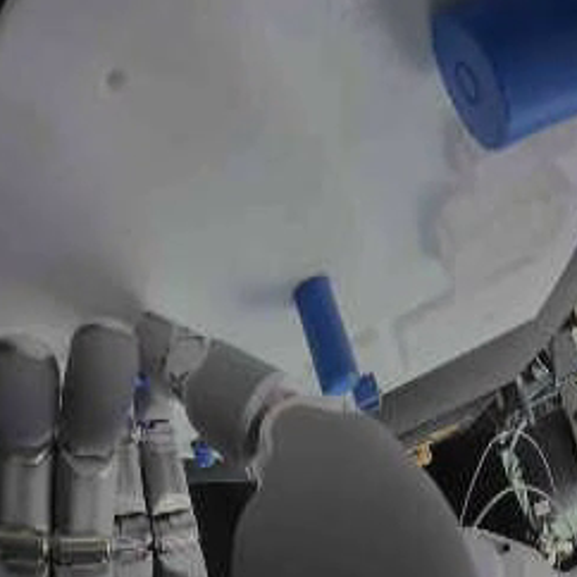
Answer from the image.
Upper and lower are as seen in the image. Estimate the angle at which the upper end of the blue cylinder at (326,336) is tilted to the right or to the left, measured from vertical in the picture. Left by 19°.
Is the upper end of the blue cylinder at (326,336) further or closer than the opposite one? Further.
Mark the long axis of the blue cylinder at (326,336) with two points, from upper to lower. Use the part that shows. (306,279) and (345,393)
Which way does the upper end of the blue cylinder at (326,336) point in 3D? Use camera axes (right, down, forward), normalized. [-0.32, -0.77, 0.55]
